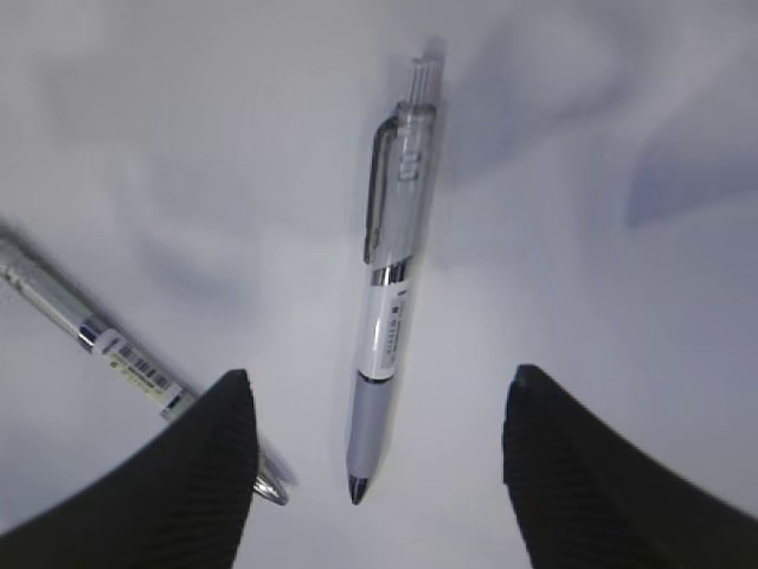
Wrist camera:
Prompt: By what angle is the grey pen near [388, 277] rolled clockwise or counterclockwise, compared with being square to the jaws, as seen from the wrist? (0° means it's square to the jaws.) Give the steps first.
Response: Ends: upper [416, 55]; lower [359, 504]
Axis, lower to upper (right, down, forward): [0.11, -0.90, -0.42]
Fingers: [-0.02, -0.45, 0.89]
Result: clockwise by 6 degrees

